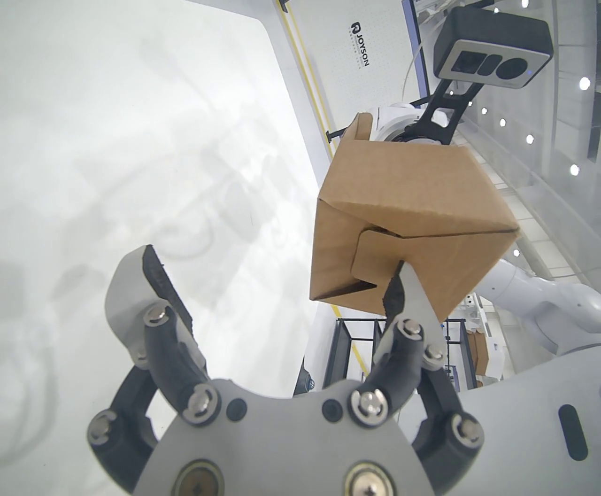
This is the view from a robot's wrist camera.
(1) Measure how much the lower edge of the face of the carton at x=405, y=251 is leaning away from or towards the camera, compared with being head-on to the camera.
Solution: 43° away
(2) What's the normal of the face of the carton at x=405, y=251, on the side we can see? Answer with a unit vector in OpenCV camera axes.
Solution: x=-0.23, y=0.67, z=-0.71
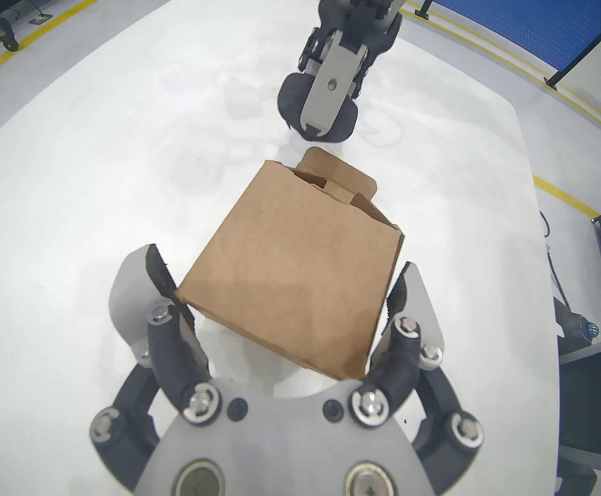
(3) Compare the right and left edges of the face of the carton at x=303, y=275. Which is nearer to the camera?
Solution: left
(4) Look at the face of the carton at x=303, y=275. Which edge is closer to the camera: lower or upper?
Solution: lower
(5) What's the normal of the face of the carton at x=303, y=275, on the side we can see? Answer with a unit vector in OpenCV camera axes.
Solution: x=0.26, y=-0.39, z=-0.89
